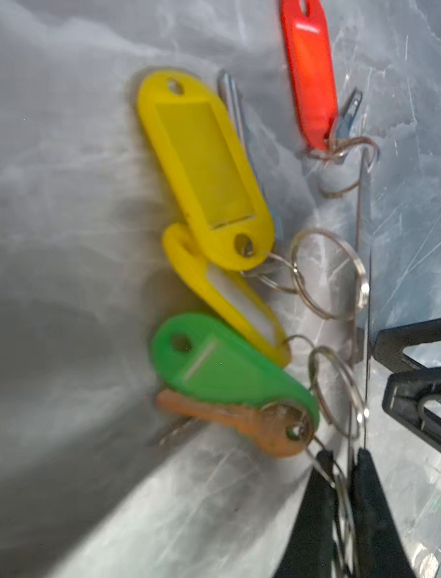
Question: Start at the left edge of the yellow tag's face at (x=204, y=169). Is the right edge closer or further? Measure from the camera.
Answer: Further.

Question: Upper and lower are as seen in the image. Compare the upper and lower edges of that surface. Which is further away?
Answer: The upper edge.

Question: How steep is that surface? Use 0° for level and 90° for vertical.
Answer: 16°.

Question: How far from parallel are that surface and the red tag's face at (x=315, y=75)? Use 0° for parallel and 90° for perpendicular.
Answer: 17°.

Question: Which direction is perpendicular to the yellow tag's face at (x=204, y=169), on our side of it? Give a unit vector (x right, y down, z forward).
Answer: [0.43, -0.14, -0.89]

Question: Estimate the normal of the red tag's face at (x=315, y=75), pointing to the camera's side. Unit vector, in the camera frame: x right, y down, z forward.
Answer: [0.47, 0.16, -0.87]

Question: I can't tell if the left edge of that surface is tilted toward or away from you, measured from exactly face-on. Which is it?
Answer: Toward me.

